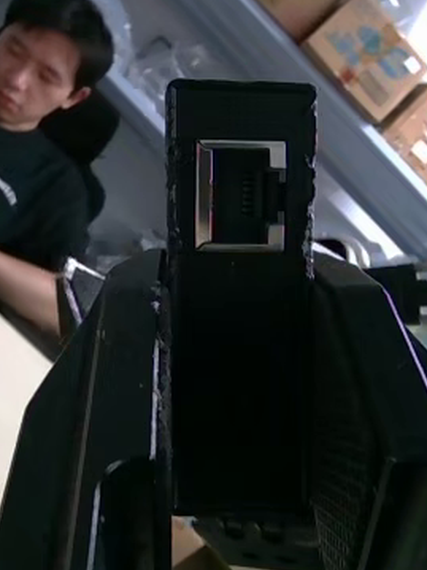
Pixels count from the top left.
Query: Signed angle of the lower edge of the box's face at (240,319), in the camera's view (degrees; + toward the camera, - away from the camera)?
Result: -5
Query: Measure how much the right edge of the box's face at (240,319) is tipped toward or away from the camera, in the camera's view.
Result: 4 degrees away
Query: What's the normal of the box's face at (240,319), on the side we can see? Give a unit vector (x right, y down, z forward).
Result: x=0.02, y=0.03, z=-1.00
